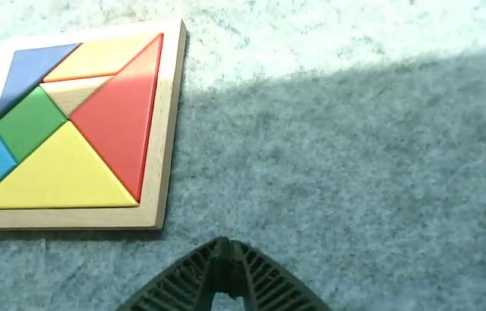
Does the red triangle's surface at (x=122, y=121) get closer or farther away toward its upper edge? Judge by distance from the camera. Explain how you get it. Normal (right, down, forward): x=-0.22, y=-0.38, z=-0.90
Result: farther away
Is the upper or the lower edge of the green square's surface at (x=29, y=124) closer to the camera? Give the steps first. Normal (right, down, forward): x=-0.22, y=-0.38, z=-0.90
Result: the lower edge
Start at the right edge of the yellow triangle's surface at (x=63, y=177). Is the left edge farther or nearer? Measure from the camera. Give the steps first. Normal (right, down, forward): x=-0.22, y=-0.37, z=-0.90
Result: farther
